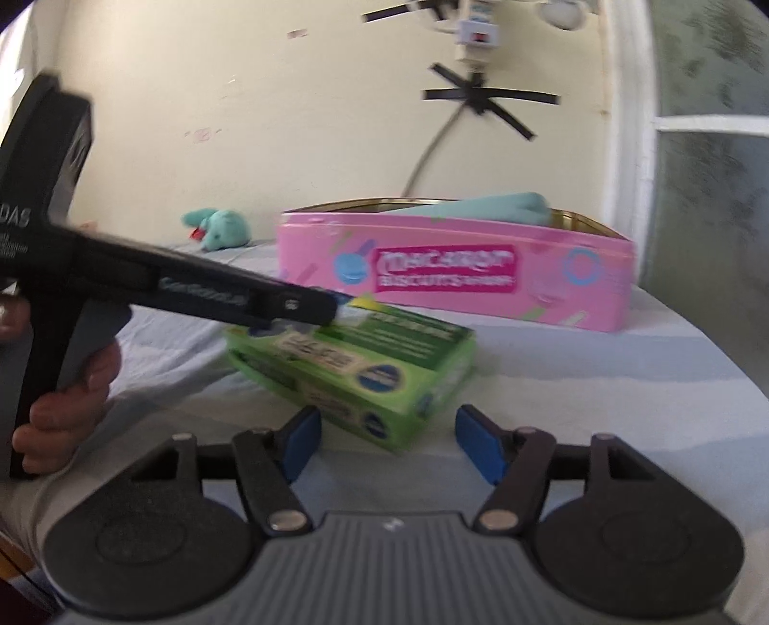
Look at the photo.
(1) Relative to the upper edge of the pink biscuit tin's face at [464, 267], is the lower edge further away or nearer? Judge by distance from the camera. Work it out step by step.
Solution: Normal (right, down, forward): [-0.33, 0.35, -0.88]
Result: further away
